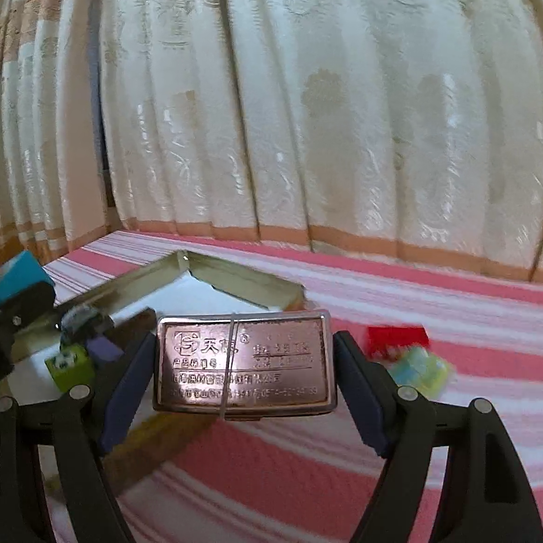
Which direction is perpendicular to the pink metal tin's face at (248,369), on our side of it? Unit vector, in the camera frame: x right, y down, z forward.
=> x=-0.05, y=-0.53, z=-0.85
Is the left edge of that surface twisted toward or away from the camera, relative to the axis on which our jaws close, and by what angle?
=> Away from the camera by 8 degrees
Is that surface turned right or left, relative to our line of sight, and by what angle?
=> Left by 6 degrees
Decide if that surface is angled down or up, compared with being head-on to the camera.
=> Up
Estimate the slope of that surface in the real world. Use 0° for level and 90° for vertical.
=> 31 degrees
